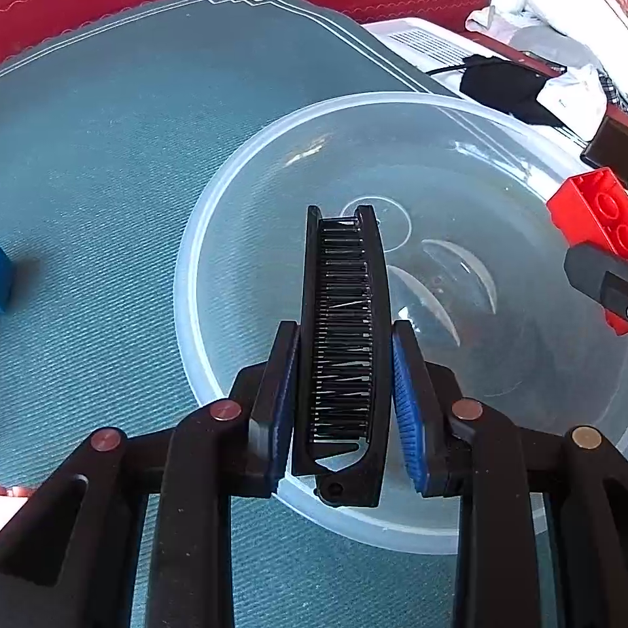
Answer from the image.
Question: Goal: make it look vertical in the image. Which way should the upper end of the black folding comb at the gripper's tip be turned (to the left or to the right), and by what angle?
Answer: turn it 1 degree left

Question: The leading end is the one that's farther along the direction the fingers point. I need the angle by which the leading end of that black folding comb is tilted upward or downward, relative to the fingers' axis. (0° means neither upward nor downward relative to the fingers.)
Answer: 37 degrees up

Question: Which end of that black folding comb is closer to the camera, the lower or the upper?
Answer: lower

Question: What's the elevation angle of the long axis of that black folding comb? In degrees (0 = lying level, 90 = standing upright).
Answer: 2 degrees

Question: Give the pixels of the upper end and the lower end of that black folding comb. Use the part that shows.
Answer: (344, 205) and (341, 508)

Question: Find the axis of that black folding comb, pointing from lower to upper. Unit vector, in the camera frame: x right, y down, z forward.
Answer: (0.05, -0.90, 0.43)

